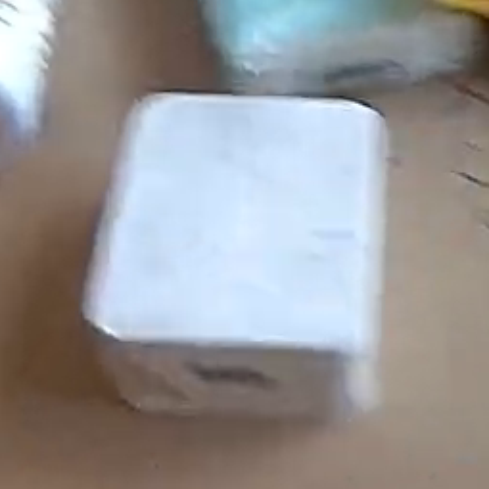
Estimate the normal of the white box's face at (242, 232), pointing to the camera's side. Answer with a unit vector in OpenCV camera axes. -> [-0.10, -0.57, -0.82]
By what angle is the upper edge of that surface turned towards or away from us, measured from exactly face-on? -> Away from us by 35°.
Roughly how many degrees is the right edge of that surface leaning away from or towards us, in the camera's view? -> Towards us by 7°.
